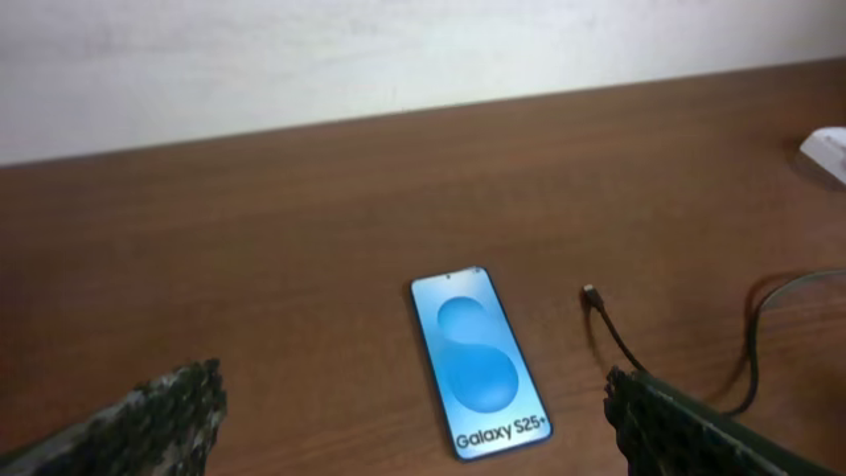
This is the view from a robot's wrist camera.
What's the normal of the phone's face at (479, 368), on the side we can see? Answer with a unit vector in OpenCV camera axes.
x=0.00, y=-0.64, z=-0.77

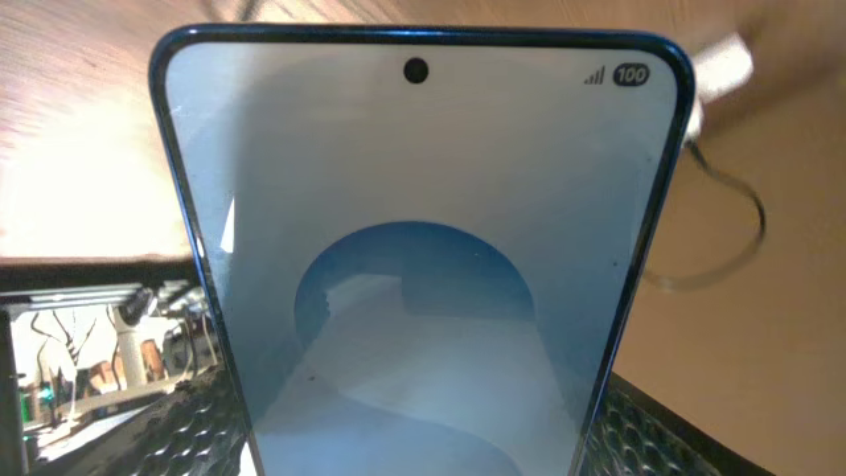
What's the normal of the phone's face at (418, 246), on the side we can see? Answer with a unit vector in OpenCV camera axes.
x=-0.06, y=0.46, z=-0.89

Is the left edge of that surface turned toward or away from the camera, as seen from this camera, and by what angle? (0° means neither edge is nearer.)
4° away.

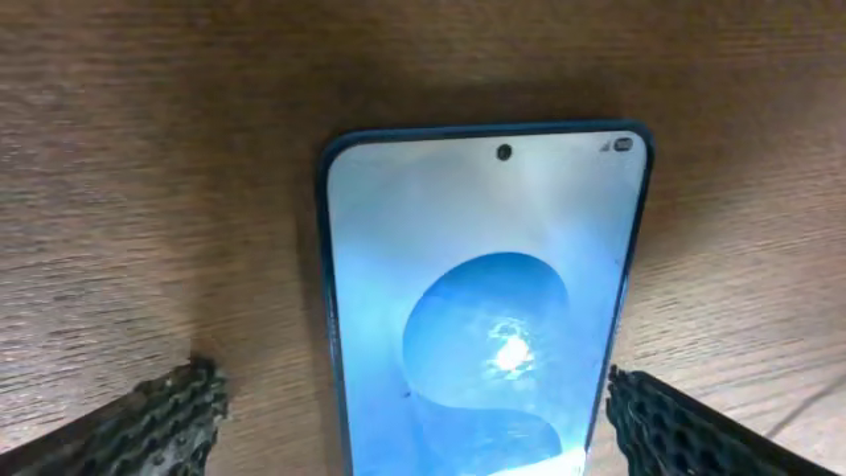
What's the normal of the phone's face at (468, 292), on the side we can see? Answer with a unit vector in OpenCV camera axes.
x=0.24, y=0.39, z=-0.89

